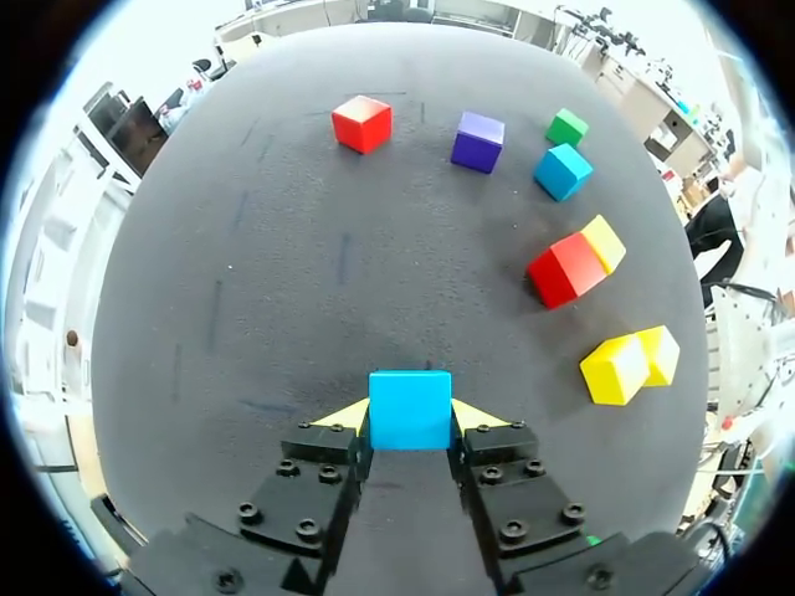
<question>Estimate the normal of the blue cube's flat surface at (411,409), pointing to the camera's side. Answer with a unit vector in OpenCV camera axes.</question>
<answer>[-0.05, -0.19, -0.98]</answer>
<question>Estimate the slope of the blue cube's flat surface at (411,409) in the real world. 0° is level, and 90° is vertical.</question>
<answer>6°.</answer>
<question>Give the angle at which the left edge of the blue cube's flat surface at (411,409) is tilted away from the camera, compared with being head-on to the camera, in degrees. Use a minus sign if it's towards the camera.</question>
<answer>0</answer>
